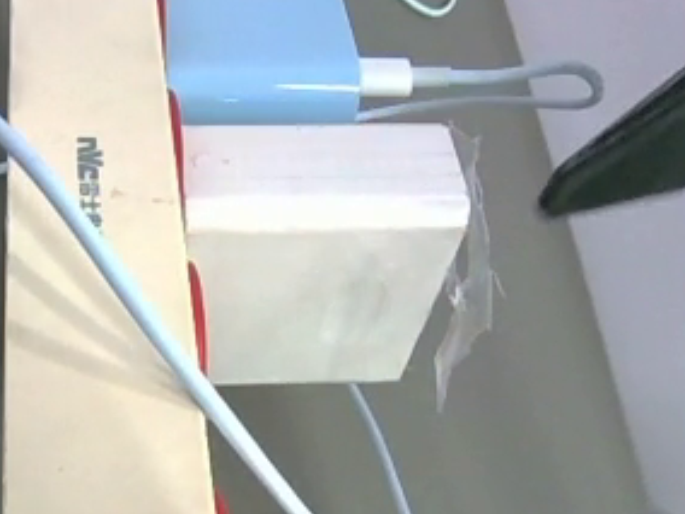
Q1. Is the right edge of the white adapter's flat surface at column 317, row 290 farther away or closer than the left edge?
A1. Farther away.

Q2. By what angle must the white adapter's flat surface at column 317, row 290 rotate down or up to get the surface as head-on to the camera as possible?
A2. Turn it up by 47°.

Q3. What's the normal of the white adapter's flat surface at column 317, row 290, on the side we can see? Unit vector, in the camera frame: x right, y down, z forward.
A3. x=0.19, y=0.70, z=-0.69

